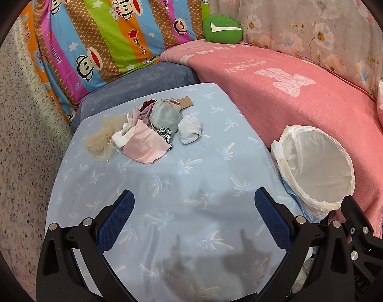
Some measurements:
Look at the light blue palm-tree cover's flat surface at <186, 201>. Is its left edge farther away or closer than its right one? farther away
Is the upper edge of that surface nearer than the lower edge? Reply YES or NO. NO
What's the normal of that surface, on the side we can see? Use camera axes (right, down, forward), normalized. x=-0.14, y=-0.64, z=-0.75
